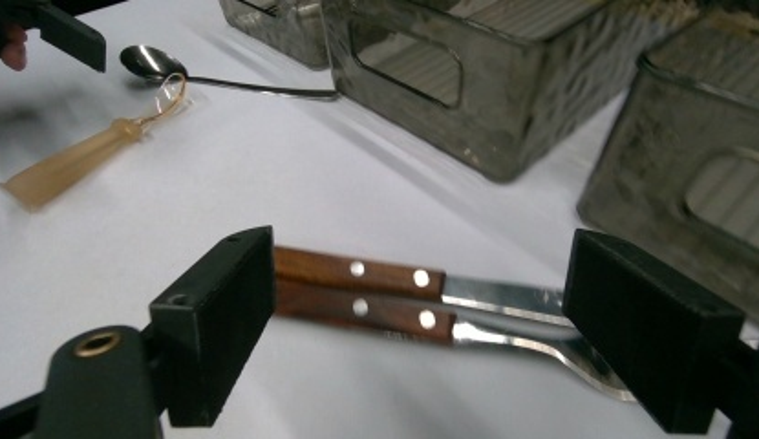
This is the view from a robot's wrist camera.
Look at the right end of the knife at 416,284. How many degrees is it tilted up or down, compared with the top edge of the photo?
10 deg down
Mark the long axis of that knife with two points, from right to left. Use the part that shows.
573,311 and 273,260
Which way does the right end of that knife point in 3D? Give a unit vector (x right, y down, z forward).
x=0.98, y=0.15, z=-0.12
